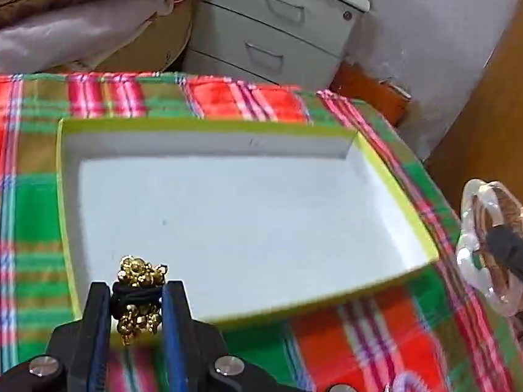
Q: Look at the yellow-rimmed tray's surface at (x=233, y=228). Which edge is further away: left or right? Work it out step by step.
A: Normal (right, down, forward): (0.40, -0.65, -0.65)
Result: The right edge
